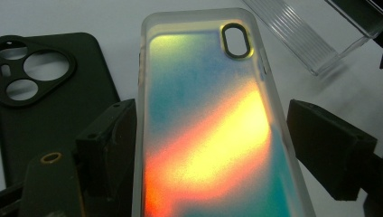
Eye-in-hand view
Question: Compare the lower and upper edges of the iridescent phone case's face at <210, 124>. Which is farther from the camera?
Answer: The upper edge

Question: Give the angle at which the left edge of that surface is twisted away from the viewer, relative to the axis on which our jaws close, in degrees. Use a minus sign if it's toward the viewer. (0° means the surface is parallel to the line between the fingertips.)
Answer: 1

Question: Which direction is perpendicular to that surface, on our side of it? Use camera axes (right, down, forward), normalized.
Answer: (-0.02, -0.36, -0.93)

